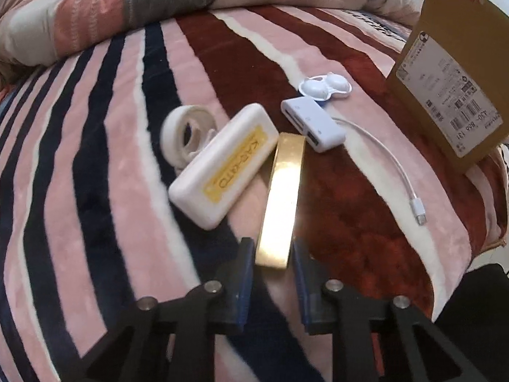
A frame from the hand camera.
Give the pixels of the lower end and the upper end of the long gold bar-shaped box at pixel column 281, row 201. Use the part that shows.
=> column 268, row 268 and column 293, row 133
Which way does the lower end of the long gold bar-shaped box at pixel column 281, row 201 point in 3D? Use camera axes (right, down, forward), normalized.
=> (-0.22, 0.89, -0.40)
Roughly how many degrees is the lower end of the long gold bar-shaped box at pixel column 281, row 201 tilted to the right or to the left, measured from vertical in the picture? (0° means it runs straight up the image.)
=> Left by 11 deg.
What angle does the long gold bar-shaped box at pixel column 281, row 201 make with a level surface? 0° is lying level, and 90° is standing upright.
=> 4 deg.
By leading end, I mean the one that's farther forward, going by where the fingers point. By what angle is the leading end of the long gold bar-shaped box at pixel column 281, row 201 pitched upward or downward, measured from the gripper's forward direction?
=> Up by 48 deg.
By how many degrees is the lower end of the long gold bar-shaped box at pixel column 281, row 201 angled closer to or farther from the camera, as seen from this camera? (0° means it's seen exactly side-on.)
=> Closer by 25 deg.
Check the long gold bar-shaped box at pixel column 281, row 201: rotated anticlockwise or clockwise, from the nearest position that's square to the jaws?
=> Clockwise.
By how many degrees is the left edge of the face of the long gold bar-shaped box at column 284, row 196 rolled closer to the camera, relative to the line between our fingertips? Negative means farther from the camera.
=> 2
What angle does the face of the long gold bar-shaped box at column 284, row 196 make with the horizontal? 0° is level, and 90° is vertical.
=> 6 deg.
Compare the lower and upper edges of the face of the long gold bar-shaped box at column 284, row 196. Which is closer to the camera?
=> Lower.
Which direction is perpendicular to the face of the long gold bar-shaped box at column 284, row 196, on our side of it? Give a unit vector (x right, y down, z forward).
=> (-0.02, -0.42, -0.91)
